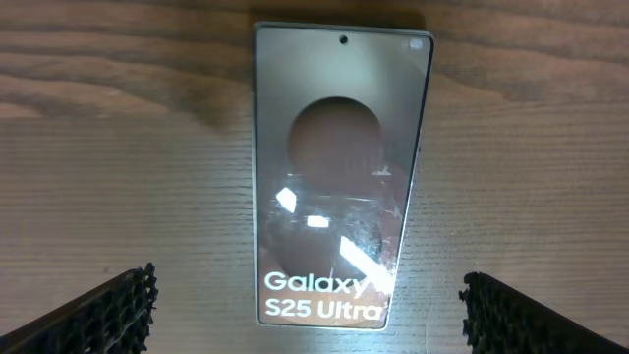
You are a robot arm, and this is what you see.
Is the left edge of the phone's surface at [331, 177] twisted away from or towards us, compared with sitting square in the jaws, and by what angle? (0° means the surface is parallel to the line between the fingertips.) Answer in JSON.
{"direction": "towards", "degrees": 1}
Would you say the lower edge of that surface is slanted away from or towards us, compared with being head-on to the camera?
Away.
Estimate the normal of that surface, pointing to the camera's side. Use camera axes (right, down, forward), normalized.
(0.01, 0.35, -0.94)
